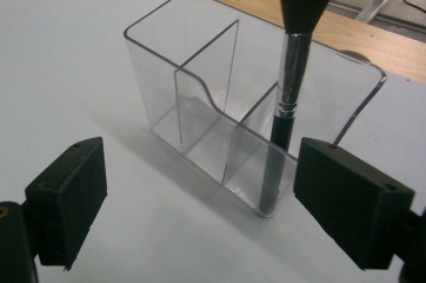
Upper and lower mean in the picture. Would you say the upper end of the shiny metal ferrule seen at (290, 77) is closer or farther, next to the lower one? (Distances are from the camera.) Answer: Closer
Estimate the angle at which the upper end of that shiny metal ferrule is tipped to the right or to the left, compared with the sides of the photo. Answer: Right by 11°
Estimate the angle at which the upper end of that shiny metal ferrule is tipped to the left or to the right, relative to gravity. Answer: Left by 13°
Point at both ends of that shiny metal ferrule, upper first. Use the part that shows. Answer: (299, 34) and (283, 117)
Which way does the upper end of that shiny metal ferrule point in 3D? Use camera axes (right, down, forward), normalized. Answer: [0.06, -0.88, -0.48]
